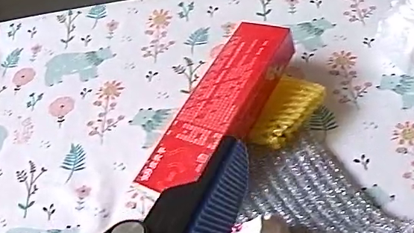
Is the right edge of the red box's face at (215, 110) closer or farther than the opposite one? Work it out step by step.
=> Normal (right, down, forward): (-0.38, -0.60, -0.71)
Result: closer
